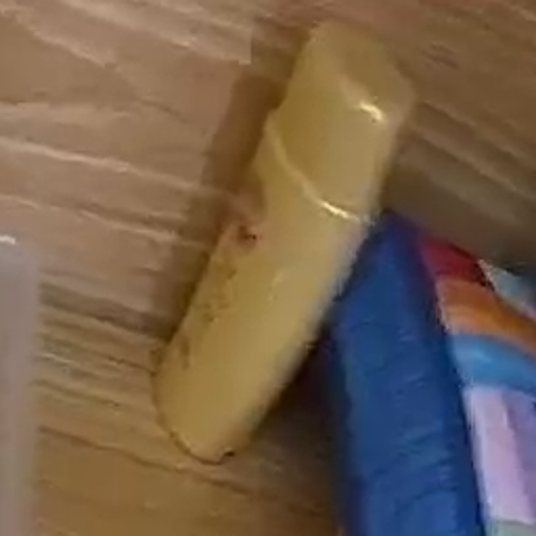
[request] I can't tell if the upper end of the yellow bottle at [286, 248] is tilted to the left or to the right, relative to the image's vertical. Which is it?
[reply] Right
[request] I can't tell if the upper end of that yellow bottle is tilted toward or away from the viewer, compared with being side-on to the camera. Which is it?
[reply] Toward
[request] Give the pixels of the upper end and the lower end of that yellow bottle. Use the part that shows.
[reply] [371, 37] and [184, 452]
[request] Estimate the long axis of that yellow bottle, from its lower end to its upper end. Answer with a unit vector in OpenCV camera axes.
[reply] (0.40, -0.78, -0.48)
